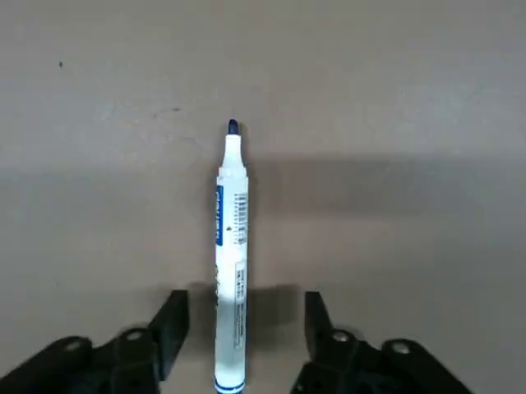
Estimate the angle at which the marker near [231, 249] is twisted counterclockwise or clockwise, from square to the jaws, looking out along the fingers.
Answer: 1° CW
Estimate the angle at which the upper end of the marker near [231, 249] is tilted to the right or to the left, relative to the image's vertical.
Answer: 0°
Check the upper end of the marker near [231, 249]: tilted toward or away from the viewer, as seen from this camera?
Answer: toward
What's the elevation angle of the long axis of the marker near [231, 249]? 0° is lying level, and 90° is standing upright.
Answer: 0°
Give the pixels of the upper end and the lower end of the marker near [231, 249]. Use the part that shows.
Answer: [232, 120] and [230, 393]
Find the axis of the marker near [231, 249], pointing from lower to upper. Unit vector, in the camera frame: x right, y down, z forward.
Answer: [0.02, -0.99, -0.10]
